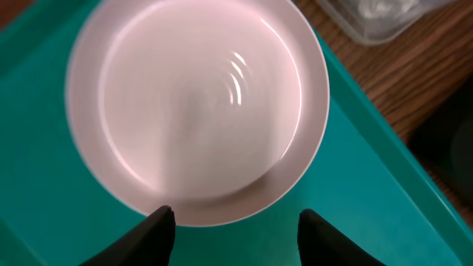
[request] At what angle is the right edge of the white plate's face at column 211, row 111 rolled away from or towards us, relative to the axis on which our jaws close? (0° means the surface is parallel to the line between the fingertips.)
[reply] 1 deg towards us
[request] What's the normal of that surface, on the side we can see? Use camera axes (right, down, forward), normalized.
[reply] x=-0.03, y=0.06, z=-1.00
